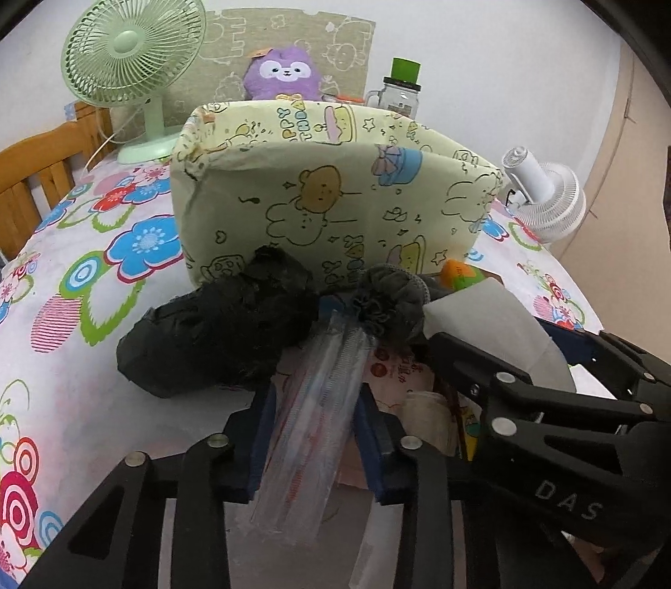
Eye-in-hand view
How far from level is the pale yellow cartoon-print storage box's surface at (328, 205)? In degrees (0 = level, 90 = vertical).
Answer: 88°.
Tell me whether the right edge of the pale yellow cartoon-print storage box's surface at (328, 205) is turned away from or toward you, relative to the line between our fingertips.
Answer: Away from me.
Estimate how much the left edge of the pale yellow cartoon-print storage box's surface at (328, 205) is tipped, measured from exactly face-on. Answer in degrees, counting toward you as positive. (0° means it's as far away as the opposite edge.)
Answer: 25
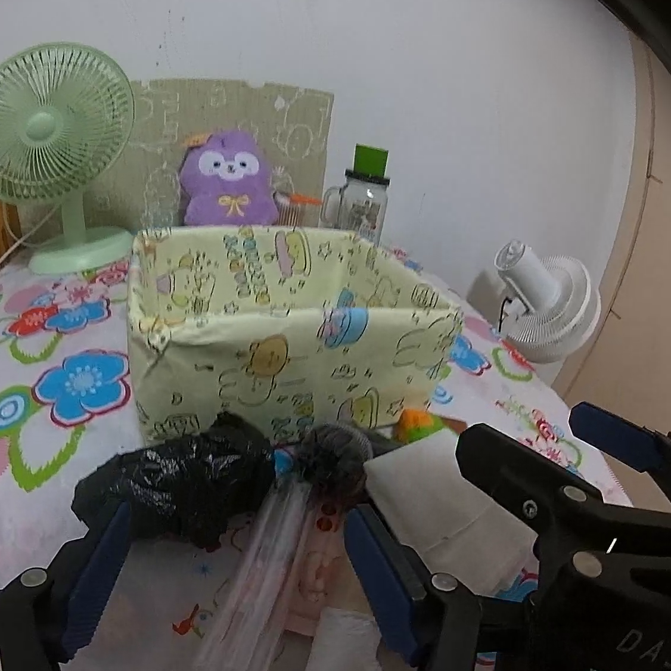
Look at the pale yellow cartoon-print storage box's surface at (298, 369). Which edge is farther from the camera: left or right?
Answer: The right edge.
